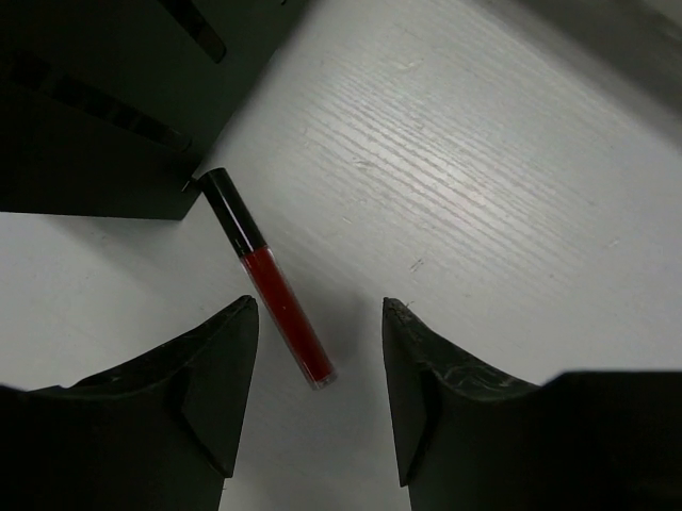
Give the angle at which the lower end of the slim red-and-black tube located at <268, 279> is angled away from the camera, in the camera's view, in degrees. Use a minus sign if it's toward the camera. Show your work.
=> Ends: lower <327, 384>; upper <208, 172>
Axis, upper to lower (right, down, forward): (0.48, 0.88, 0.08)
Result: 3
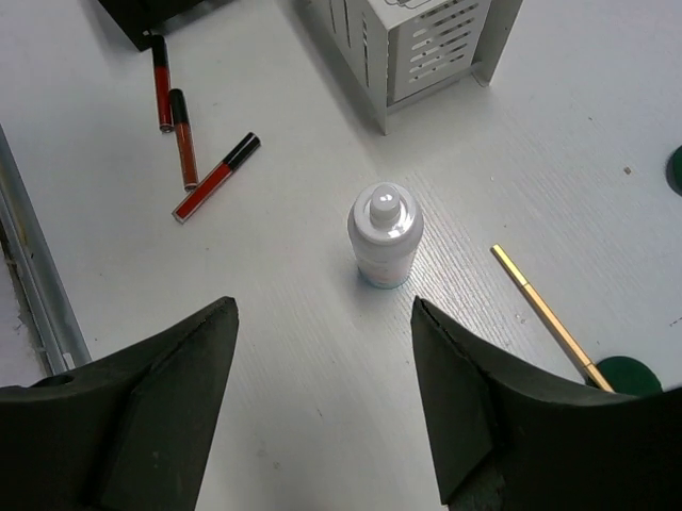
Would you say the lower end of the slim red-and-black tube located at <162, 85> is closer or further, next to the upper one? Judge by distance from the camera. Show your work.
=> Ends: lower <166, 132>; upper <158, 35>
Axis, upper to lower (right, down, forward): (0.17, 0.96, -0.23)
Result: Closer
